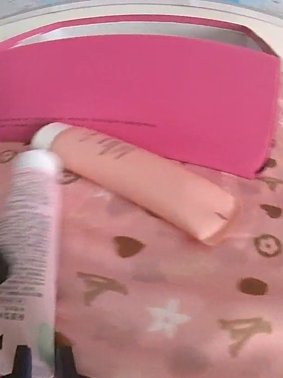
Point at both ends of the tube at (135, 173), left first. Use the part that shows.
(34, 133) and (228, 226)

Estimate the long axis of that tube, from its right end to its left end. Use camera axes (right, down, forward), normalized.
x=-0.84, y=-0.42, z=0.34

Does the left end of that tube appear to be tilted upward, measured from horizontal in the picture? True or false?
true

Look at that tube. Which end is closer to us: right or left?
right

